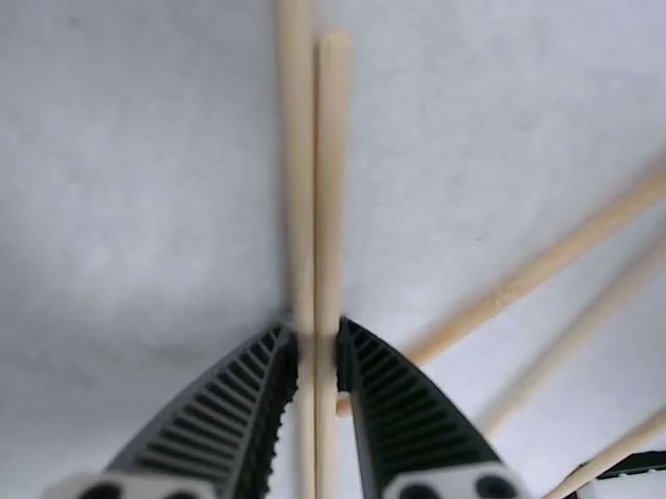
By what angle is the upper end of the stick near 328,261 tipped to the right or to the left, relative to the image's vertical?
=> 1° right
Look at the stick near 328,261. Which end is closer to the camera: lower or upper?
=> upper
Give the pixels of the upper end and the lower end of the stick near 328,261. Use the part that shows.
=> 333,31 and 322,498
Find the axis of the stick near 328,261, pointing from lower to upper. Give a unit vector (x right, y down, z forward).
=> x=0.02, y=-0.87, z=-0.49
